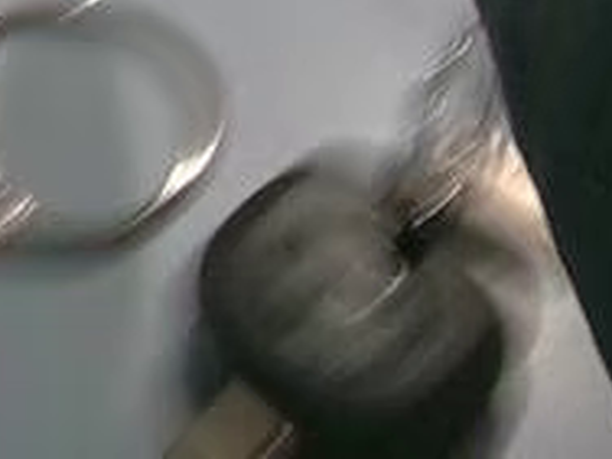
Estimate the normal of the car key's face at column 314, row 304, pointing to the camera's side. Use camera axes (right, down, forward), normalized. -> (-0.01, -0.61, -0.79)
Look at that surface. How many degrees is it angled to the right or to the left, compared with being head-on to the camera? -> 0°
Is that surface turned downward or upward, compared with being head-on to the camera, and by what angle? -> up by 35°
